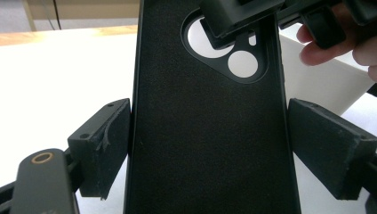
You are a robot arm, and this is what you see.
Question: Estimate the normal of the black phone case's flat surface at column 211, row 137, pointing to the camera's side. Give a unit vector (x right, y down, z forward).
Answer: [0.01, -0.37, -0.93]

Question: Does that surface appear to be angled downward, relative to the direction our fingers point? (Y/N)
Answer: N

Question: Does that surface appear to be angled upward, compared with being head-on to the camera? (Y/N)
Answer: Y

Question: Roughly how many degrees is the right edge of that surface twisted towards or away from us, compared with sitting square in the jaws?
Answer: 1 deg away from us.

